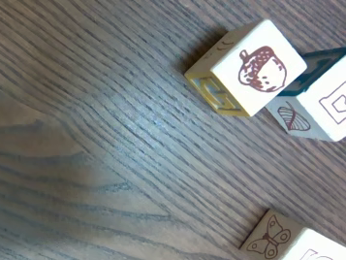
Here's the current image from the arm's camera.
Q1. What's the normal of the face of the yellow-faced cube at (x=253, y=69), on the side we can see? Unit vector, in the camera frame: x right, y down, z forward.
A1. x=0.32, y=0.08, z=-0.94

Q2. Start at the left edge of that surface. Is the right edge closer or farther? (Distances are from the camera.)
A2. Farther.

